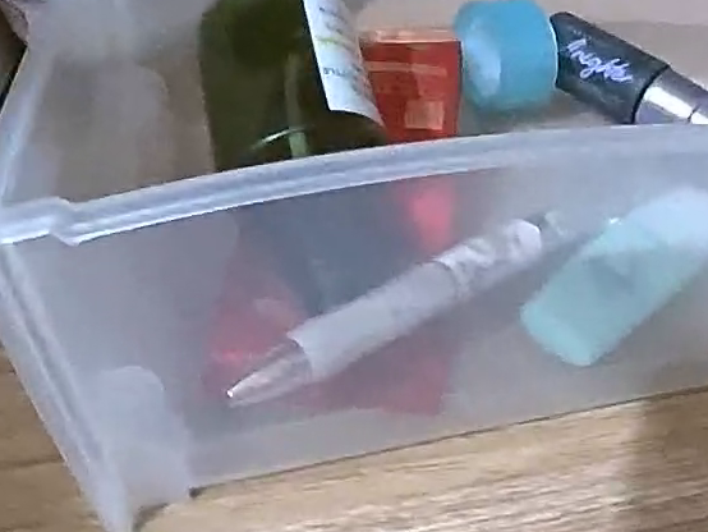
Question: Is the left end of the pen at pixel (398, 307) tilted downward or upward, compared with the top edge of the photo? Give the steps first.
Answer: Ends: left (229, 401); right (570, 220)
Result: Downward

